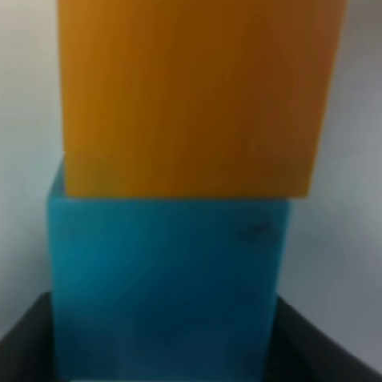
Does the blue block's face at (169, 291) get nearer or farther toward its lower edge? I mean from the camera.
Farther

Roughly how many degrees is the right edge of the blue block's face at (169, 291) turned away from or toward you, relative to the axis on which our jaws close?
Toward by 1°

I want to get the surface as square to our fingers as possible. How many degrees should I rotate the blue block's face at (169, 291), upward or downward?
Turn it up by 1°

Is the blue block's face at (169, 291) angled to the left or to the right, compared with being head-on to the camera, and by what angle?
Right by 5°

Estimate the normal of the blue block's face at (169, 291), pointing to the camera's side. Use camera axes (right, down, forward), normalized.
x=0.12, y=0.40, z=-0.91

